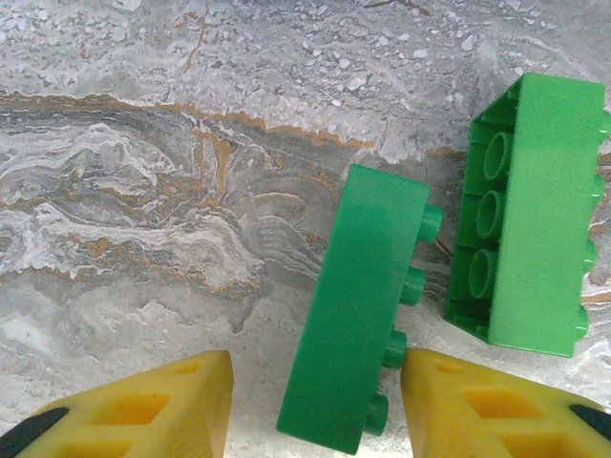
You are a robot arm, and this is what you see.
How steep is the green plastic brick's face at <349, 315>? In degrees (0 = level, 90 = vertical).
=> 2°.
